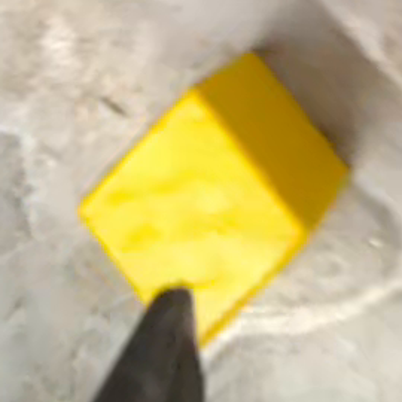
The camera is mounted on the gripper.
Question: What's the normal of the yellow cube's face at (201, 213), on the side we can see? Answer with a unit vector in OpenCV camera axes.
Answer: (-0.35, 0.28, -0.89)

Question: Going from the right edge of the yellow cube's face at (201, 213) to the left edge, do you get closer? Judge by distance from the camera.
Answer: No

